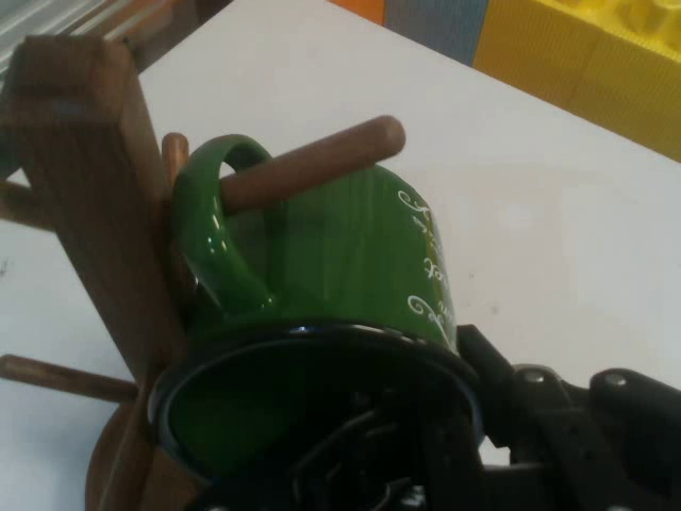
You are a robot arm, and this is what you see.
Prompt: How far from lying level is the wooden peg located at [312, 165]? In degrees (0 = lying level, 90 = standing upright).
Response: 28 deg

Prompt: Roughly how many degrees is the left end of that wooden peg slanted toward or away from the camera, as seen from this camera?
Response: away by 18 deg

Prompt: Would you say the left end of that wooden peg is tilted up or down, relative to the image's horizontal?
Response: down

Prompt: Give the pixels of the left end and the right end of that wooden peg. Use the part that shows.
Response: [220, 200] and [403, 129]

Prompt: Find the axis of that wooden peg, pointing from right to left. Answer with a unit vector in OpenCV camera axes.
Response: (-0.90, 0.30, 0.31)

